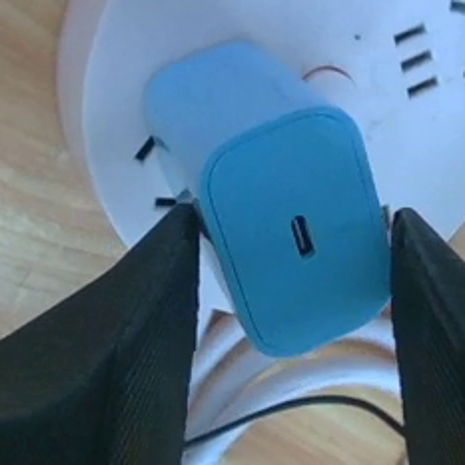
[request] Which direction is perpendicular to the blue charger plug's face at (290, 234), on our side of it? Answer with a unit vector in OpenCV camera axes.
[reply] [0.19, 0.34, -0.92]
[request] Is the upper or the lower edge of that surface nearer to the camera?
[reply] the upper edge
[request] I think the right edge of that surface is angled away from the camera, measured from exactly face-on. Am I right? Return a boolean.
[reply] true
